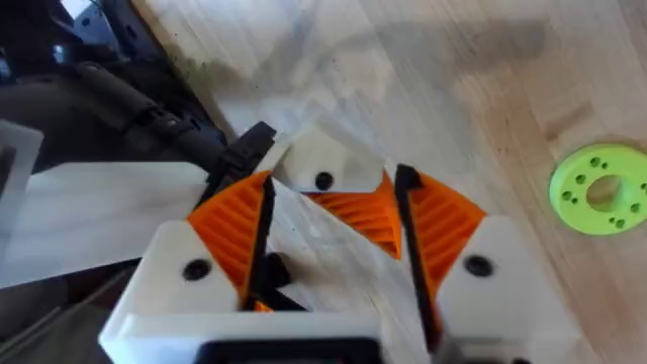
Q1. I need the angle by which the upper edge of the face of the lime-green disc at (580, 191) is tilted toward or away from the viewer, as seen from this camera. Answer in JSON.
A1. {"direction": "toward", "degrees": 22}

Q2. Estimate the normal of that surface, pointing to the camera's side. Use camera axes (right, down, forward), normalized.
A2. [-0.19, 0.33, -0.93]

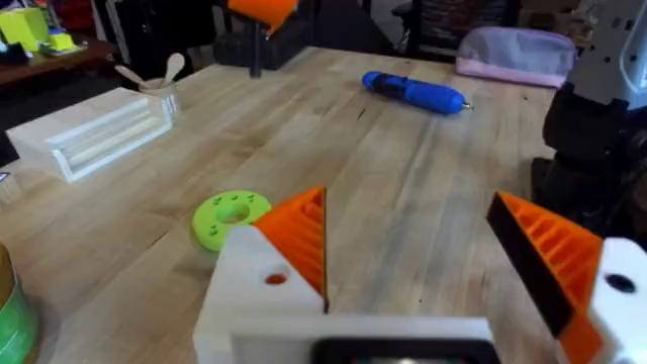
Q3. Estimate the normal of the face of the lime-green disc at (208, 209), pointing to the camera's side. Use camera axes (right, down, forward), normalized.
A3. [-0.01, -0.81, -0.59]

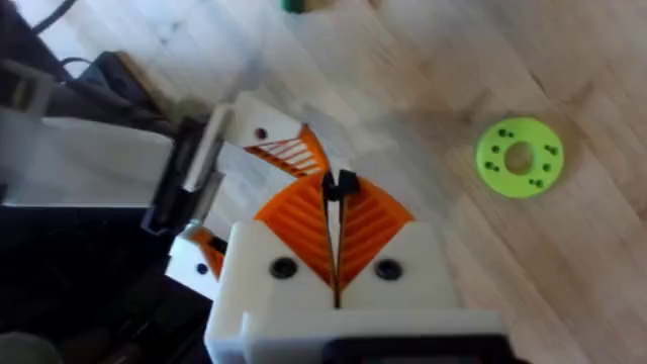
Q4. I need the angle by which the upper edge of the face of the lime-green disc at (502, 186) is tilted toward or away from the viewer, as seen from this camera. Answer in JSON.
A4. {"direction": "toward", "degrees": 9}

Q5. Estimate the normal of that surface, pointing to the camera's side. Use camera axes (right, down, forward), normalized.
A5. [-0.16, 0.15, -0.98]

